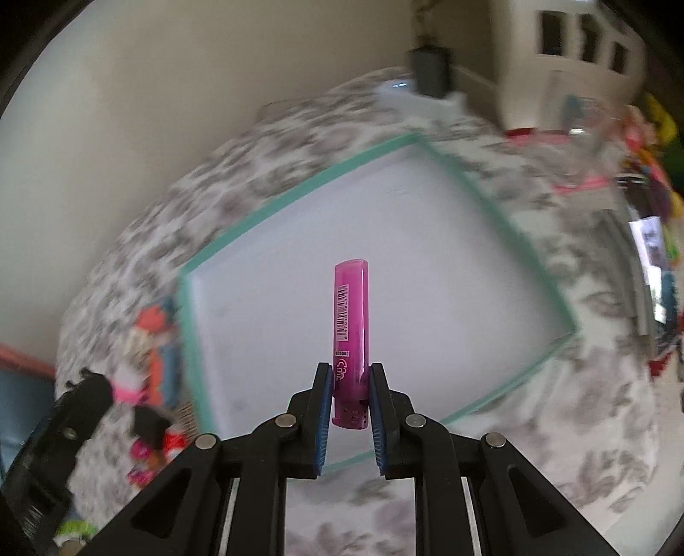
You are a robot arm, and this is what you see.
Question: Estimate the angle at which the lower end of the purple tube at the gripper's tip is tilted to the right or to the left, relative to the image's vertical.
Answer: 0°

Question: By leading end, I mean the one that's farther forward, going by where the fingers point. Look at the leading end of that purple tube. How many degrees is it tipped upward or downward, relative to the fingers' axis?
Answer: 68° up

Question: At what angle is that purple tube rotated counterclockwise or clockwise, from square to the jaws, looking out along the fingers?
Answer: 1° CCW

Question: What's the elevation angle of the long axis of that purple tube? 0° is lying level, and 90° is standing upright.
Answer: 12°

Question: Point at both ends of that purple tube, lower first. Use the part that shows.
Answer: (350,429) and (349,259)

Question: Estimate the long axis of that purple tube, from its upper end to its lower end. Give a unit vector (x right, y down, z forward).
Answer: (0.00, 0.98, -0.21)

